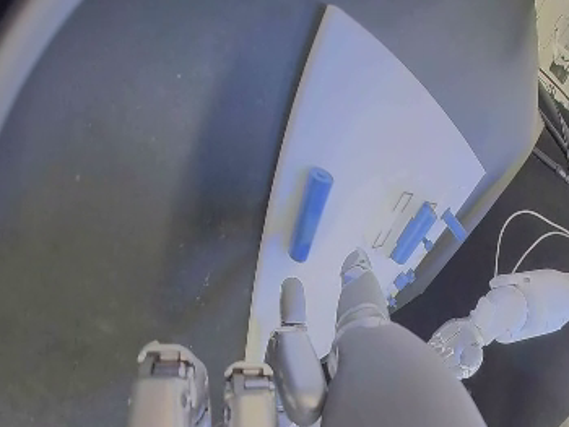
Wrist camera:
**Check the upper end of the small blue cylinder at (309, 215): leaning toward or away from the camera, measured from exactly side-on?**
toward the camera

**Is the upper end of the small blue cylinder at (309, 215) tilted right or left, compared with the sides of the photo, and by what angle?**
right by 17°

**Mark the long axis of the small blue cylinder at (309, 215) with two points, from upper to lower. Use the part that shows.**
(323, 169) and (296, 261)

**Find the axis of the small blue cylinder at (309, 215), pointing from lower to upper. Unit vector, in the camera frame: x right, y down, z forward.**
[0.22, -0.83, -0.52]

